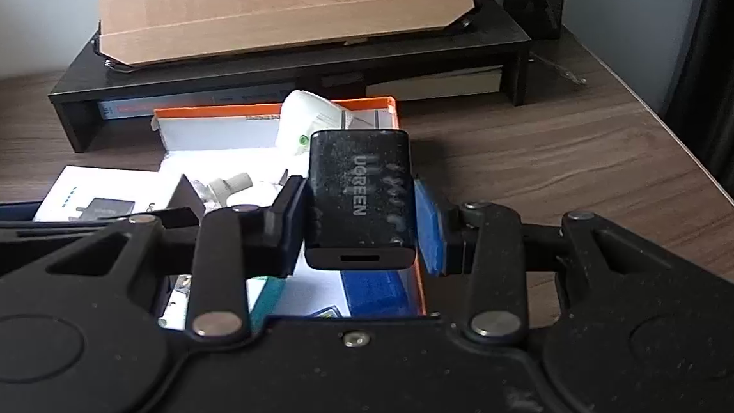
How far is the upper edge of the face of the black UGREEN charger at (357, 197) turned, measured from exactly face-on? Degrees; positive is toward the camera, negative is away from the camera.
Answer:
-30
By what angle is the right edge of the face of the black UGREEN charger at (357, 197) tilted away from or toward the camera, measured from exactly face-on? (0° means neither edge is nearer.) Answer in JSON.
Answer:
{"direction": "toward", "degrees": 3}
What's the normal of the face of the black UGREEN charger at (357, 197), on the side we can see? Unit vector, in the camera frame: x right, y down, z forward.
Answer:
(-0.03, -0.49, -0.87)
